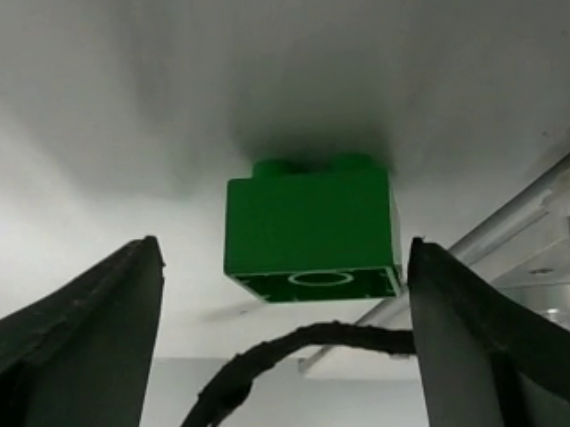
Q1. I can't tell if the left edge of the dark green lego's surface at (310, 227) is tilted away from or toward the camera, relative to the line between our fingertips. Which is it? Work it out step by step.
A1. Normal (right, down, forward): x=-0.24, y=-0.32, z=-0.92
Line between the fingertips: x=1.00, y=-0.01, z=-0.04
Result: Away

